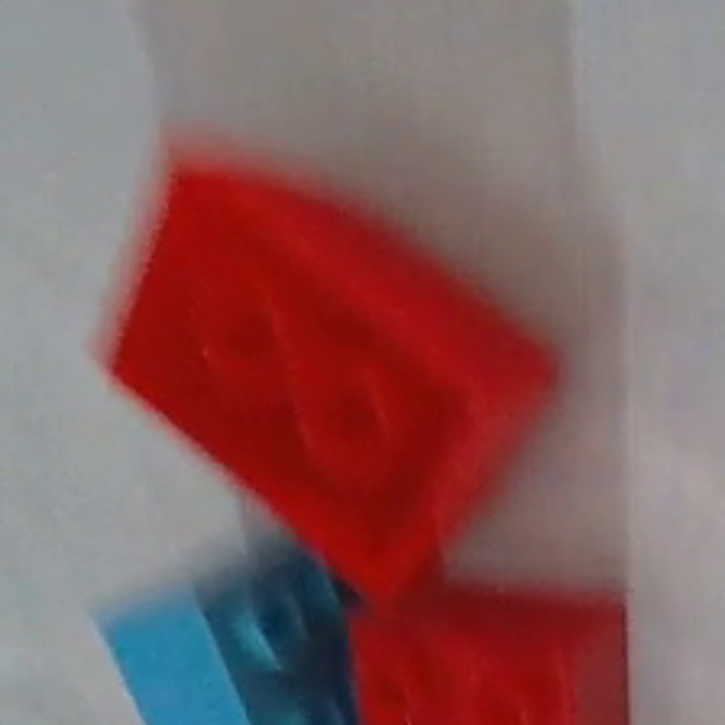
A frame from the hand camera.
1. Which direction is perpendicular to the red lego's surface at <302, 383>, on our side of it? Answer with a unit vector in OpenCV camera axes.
x=-0.57, y=0.22, z=-0.79
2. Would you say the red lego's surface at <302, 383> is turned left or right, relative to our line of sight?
left
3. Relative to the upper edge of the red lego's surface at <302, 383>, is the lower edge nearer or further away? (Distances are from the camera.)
further away
